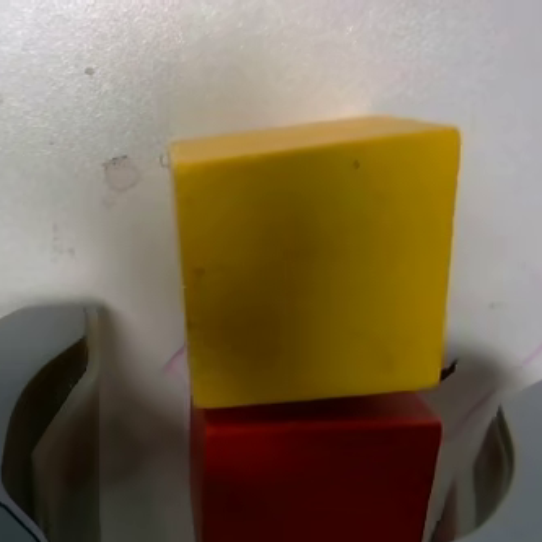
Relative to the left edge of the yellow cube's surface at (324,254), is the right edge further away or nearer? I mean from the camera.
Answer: further away
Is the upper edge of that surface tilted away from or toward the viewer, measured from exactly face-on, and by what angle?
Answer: 12° toward the viewer
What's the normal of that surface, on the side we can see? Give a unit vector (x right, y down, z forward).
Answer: x=0.15, y=0.22, z=-0.96
